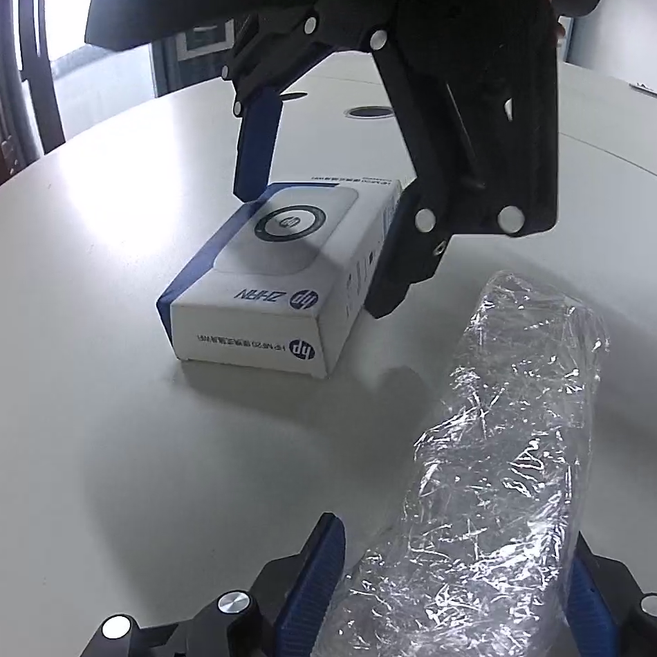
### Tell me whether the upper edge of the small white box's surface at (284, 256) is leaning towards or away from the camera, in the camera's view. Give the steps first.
Normal (right, down, forward): (-0.11, -0.71, -0.69)
Result: away from the camera

